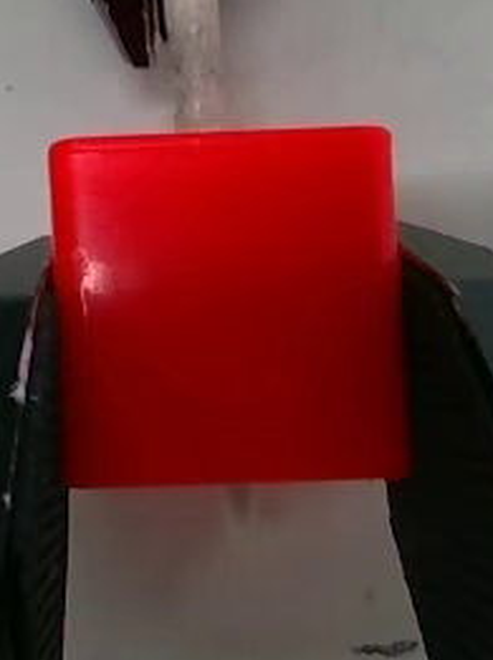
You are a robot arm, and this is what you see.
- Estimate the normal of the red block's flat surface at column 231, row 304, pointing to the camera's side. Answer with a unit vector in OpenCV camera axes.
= (0.03, 0.04, -1.00)
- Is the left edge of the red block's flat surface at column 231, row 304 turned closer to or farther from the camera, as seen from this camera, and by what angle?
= Closer by 1 deg.
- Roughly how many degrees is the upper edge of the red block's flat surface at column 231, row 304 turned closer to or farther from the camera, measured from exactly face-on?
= Closer by 1 deg.
